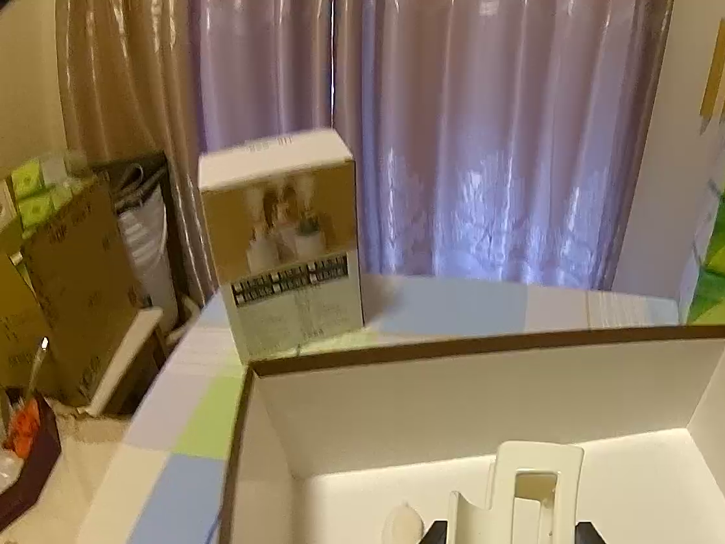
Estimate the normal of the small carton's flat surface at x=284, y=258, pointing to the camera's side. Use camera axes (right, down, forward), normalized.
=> (0.30, 0.46, -0.84)
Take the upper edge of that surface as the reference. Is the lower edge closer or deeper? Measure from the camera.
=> deeper
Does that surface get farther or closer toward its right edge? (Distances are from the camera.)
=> farther
